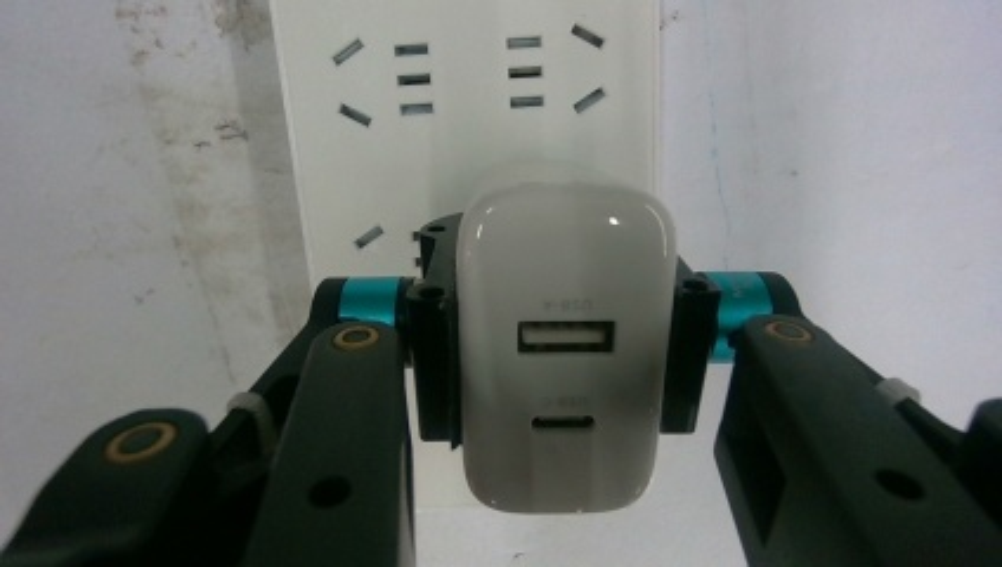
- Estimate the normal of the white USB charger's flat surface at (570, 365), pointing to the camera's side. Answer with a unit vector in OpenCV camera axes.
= (-0.01, 0.30, -0.95)
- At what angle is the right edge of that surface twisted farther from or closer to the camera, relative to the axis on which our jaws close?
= closer by 1°
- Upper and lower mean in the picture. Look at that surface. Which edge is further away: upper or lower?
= lower
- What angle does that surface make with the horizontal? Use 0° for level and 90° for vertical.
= 4°
